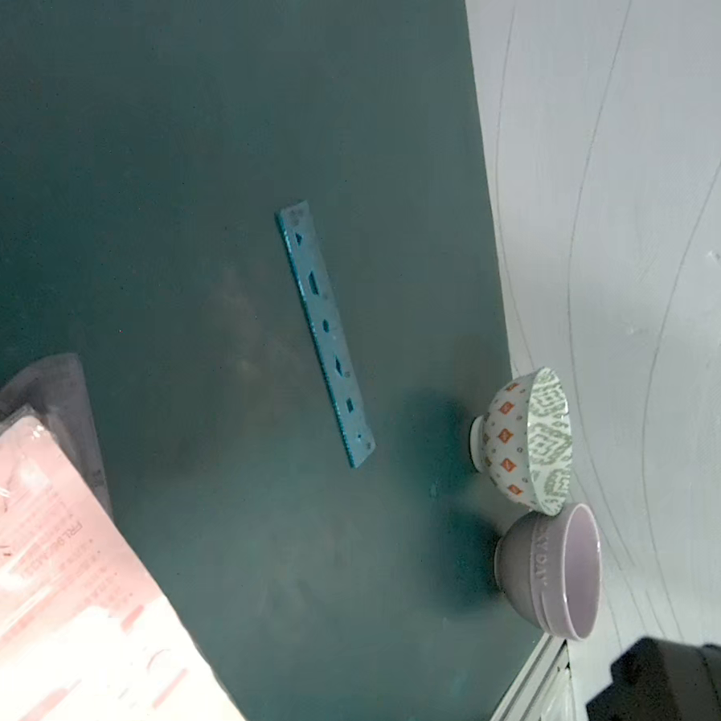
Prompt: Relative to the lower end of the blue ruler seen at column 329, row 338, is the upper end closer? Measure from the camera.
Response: Yes

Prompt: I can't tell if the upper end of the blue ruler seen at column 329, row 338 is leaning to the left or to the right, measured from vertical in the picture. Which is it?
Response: Left

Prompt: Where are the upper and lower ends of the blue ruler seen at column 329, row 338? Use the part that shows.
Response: column 290, row 206 and column 365, row 464

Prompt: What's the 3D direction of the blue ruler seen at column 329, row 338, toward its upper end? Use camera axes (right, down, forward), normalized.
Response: (-0.29, -0.93, -0.22)

